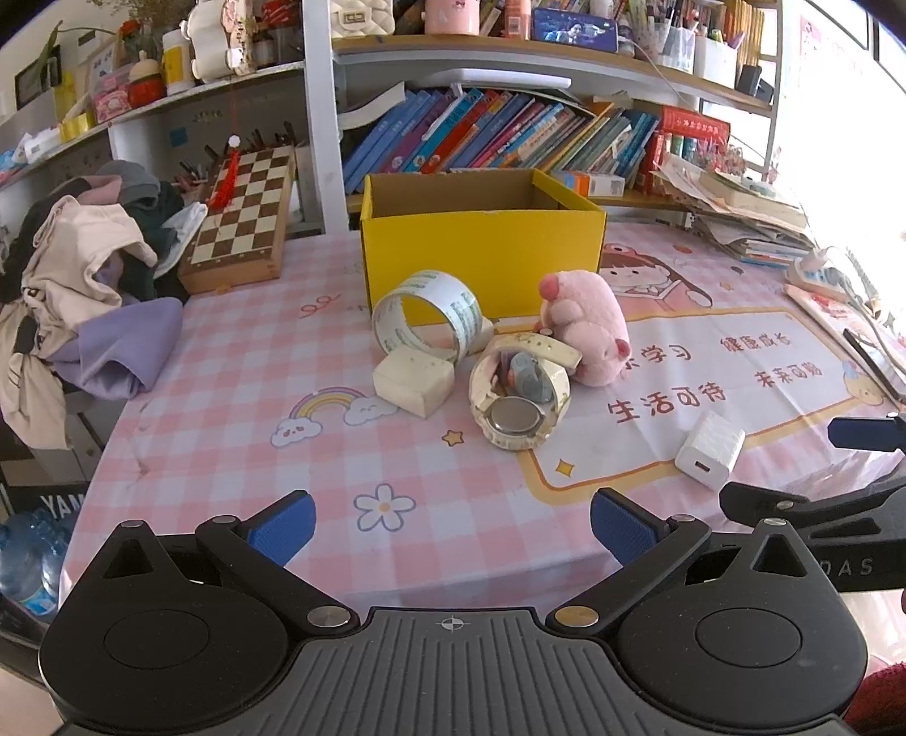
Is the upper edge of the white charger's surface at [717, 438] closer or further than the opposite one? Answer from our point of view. further
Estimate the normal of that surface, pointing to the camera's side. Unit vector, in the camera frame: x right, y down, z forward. x=0.00, y=-0.78, z=-0.63
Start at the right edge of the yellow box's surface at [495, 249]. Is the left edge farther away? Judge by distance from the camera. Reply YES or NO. NO
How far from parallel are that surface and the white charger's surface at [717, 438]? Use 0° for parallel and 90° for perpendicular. 89 degrees
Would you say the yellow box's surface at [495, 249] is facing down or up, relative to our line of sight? down
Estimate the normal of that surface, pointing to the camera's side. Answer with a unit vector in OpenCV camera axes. x=0.17, y=0.61, z=-0.78
